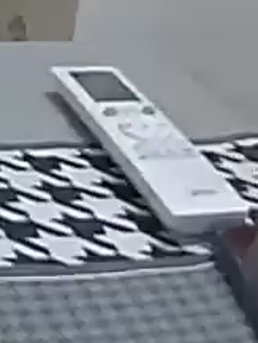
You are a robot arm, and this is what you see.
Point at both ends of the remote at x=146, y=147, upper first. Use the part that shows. x=61, y=58 and x=227, y=239
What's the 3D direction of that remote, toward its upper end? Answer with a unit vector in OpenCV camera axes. x=-0.43, y=-0.46, z=0.78
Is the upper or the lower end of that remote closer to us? Lower
